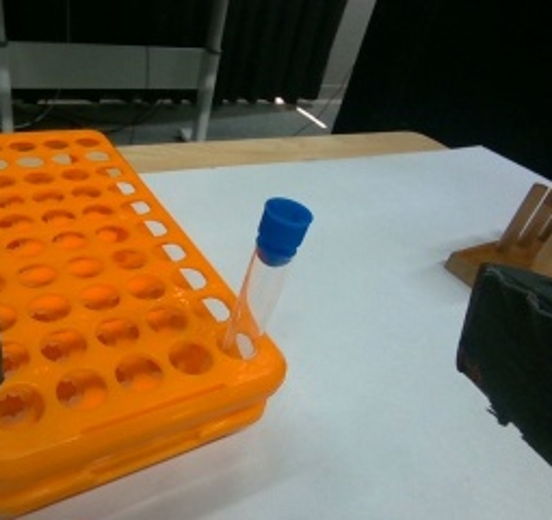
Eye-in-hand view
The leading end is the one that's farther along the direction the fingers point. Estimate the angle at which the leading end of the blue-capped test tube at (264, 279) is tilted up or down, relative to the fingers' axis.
down by 63°
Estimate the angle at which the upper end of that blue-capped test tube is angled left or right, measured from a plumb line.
right by 1°
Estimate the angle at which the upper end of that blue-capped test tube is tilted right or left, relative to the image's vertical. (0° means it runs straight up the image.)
right by 20°
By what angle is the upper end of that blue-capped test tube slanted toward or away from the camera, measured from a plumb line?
toward the camera by 7°
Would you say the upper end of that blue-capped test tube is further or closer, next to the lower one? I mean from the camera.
closer
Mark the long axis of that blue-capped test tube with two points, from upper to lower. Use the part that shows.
(292, 200) and (236, 357)
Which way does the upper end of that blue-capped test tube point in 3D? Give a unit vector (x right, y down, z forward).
(0.25, -0.71, -0.66)
